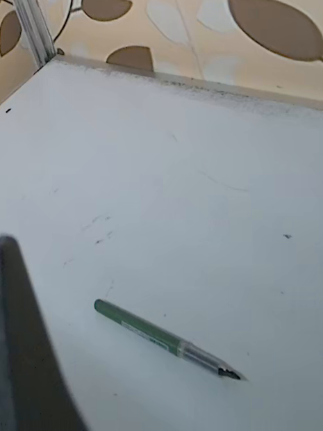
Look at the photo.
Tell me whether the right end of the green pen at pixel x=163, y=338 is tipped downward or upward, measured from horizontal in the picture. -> Downward.
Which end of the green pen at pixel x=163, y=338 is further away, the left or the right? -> The left end.
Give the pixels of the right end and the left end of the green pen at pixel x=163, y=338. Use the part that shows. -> x=243, y=380 and x=94, y=302
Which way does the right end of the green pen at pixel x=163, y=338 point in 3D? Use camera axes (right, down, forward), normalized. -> x=0.88, y=0.21, z=-0.42
